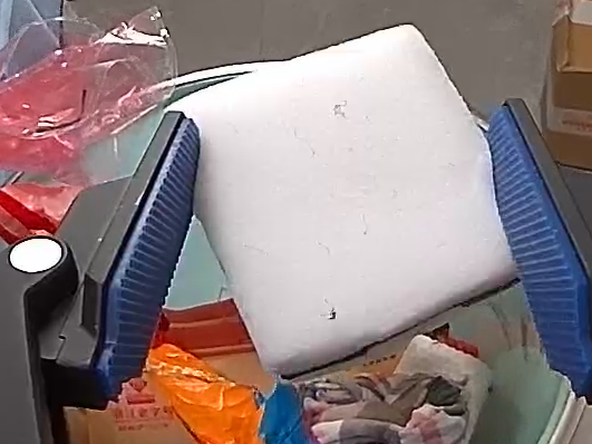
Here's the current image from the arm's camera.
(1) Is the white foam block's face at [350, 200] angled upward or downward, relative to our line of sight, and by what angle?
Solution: 19° up.
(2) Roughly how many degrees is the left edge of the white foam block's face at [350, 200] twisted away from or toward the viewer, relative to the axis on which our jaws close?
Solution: 3° away.
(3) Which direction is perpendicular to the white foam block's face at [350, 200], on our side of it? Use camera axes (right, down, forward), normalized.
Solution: x=-0.11, y=-0.30, z=-0.95
